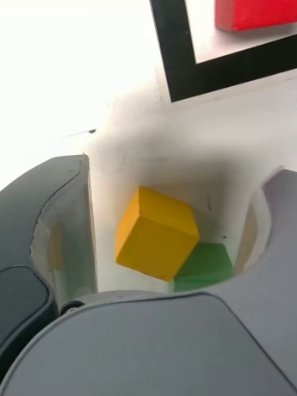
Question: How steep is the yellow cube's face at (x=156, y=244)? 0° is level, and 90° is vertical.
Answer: 1 deg

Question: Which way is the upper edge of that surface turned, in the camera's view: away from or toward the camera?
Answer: Toward

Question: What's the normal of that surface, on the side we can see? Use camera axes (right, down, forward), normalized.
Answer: (0.02, 0.47, -0.88)

